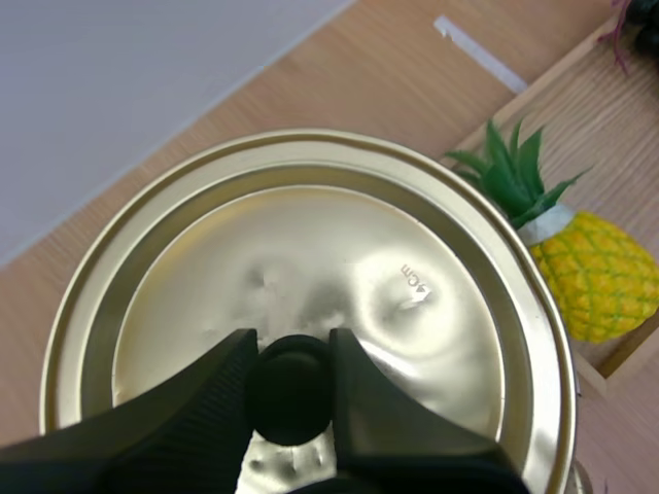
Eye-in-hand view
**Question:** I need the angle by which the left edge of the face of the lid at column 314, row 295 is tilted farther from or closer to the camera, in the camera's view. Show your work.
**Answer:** Normal (right, down, forward): [-0.11, -0.09, -0.99]
Result: Farther from the camera by 8°.

